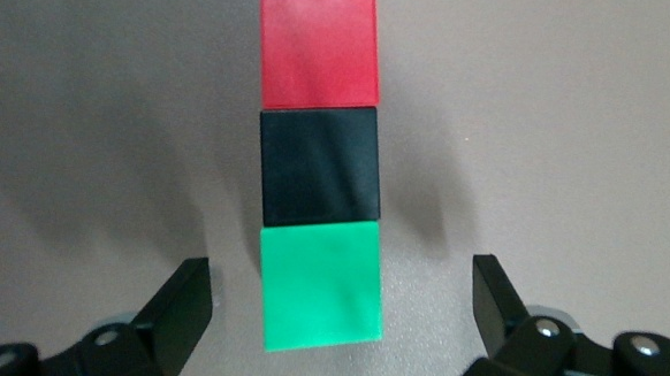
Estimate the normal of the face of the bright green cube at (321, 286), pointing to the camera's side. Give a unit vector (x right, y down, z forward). (0.06, 0.18, -0.98)
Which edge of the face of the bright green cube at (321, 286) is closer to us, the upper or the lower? The upper edge
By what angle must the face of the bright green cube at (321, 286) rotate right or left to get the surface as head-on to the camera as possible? Turn it 3° left
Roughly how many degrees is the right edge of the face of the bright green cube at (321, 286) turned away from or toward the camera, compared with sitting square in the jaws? 8° away from the camera
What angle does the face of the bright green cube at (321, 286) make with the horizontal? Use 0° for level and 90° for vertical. 2°
